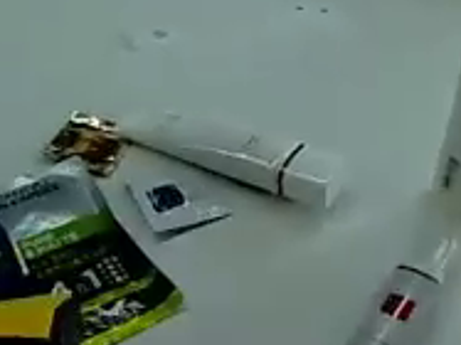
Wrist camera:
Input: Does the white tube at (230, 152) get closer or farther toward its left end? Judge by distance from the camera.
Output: farther
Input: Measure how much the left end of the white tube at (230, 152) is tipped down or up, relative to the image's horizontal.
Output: 17° up
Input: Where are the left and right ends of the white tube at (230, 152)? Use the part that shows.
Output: (122, 117) and (340, 182)
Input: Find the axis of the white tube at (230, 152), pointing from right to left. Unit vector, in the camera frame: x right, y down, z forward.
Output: [-0.83, -0.25, 0.50]
